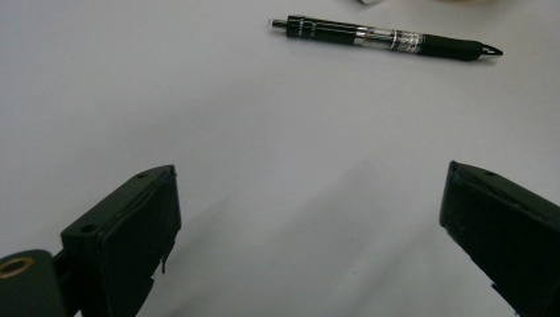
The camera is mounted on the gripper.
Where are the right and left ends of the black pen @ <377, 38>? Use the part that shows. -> <502, 55> and <272, 23>
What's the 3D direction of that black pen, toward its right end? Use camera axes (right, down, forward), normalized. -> [0.99, 0.12, 0.03]
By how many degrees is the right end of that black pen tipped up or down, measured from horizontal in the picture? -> 8 deg down
